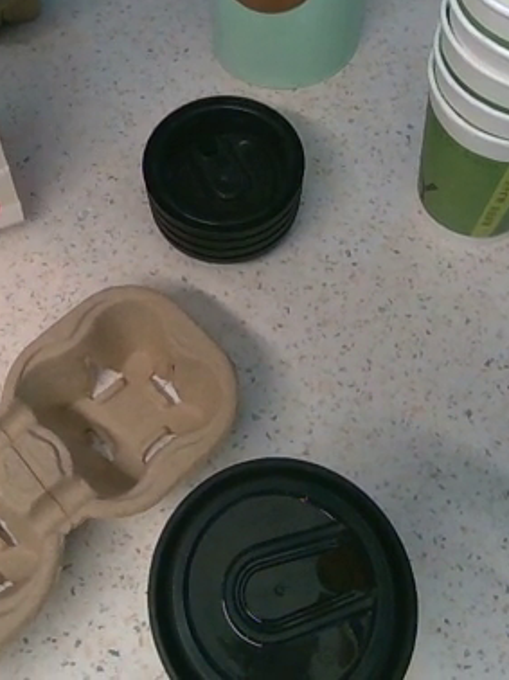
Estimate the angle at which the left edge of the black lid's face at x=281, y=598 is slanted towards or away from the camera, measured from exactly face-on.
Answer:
1° away.
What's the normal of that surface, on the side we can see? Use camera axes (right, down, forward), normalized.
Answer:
(-0.04, -0.40, -0.92)
